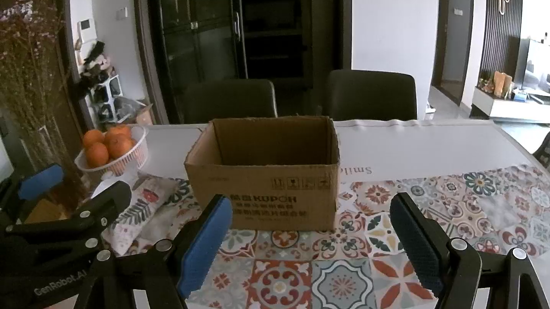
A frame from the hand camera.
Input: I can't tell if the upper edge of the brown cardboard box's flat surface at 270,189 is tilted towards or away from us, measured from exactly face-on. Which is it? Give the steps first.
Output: Normal (right, down, forward): [-0.12, 0.59, -0.80]
Result: Towards us
